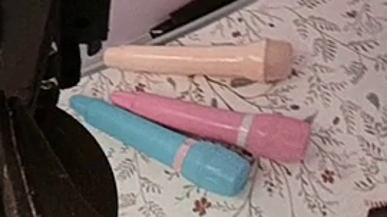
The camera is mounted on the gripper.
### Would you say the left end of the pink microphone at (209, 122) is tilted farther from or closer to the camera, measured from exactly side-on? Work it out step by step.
Ends: left (111, 95); right (308, 144)
Axis, right to left (right, down, forward): x=-0.89, y=-0.25, z=0.39
Result: Farther

